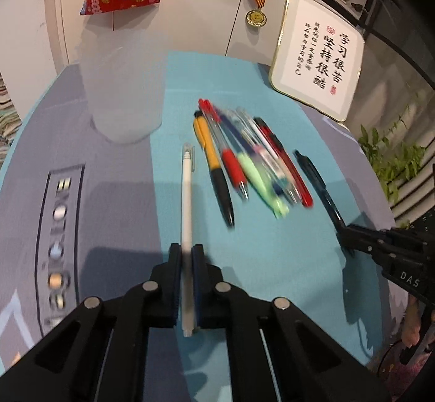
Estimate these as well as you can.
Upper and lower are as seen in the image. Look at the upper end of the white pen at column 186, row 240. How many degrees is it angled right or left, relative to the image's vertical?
0 degrees
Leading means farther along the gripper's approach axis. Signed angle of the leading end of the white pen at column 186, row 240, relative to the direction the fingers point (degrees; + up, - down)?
46
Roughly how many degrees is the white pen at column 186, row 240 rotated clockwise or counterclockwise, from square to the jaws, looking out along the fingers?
1 degree counterclockwise
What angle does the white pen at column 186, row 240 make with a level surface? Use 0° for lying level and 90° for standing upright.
2 degrees
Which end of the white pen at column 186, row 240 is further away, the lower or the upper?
upper
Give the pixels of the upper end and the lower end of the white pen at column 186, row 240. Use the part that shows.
column 186, row 143 and column 187, row 336
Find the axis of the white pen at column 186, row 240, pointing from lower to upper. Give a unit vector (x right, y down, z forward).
(-0.08, -0.87, 0.48)
